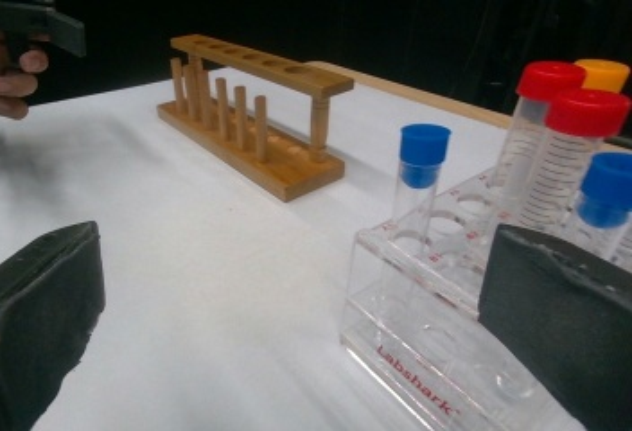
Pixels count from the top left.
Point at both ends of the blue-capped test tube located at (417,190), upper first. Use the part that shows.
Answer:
(427,124) and (406,253)
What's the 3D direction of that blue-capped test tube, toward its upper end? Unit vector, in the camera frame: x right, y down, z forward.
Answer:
x=-0.03, y=-0.76, z=-0.65
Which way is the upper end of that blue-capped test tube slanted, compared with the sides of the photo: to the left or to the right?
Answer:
to the right
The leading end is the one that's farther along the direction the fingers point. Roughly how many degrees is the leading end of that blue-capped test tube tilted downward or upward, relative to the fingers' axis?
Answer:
downward by 68°
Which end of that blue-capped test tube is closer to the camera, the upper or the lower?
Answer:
the upper end
